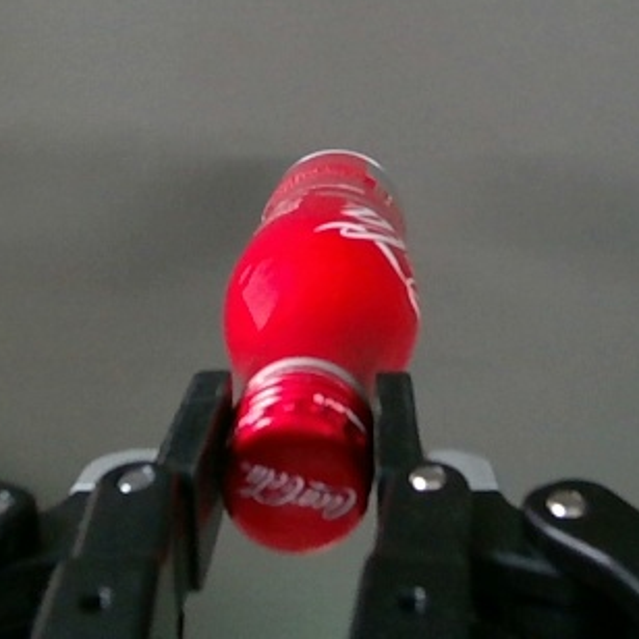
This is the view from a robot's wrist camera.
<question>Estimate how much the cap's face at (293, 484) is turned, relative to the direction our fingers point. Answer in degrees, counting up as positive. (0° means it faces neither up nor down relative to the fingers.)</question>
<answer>-1</answer>
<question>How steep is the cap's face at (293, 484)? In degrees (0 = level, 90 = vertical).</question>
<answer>6 degrees</answer>
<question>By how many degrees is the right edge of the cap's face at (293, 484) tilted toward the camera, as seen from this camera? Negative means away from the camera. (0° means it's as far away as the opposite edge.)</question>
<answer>5</answer>
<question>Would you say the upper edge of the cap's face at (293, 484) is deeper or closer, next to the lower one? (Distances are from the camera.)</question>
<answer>closer</answer>
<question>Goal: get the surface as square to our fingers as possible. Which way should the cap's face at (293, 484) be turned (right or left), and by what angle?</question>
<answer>turn it right by 1 degree</answer>
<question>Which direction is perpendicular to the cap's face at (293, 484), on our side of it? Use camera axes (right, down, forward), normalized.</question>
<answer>[-0.05, 0.35, -0.94]</answer>
